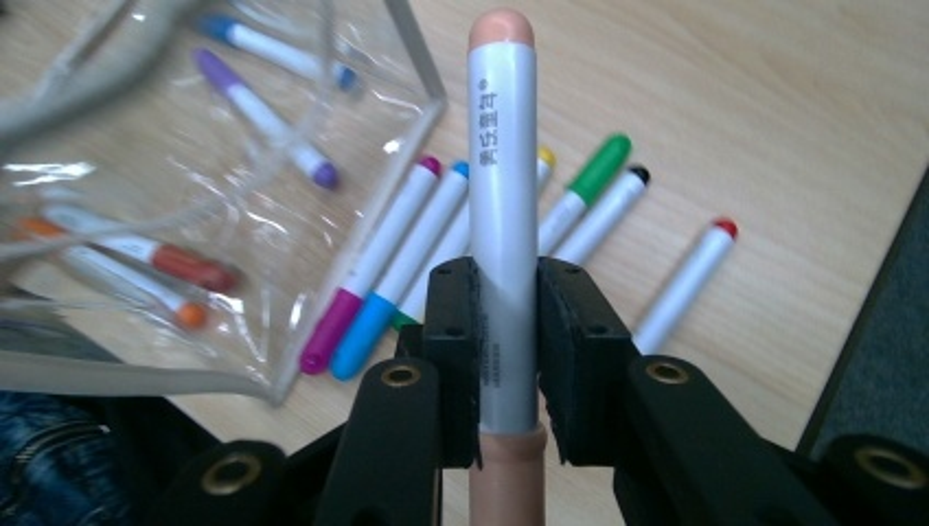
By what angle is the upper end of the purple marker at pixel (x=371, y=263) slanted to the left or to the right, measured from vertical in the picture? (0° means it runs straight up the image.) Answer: 31 deg right
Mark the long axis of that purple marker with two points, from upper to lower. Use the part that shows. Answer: (x=435, y=159) and (x=304, y=372)
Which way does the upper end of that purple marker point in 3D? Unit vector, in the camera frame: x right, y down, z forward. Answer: x=0.48, y=-0.85, z=0.20
